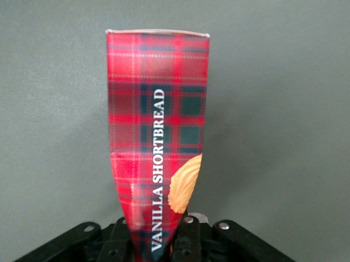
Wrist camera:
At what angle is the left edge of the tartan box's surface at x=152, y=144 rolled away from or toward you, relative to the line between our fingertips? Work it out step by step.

Normal (right, down, forward): (0.09, 0.13, -0.99)
Line between the fingertips: (1.00, -0.01, 0.00)
Result: Toward me by 5°

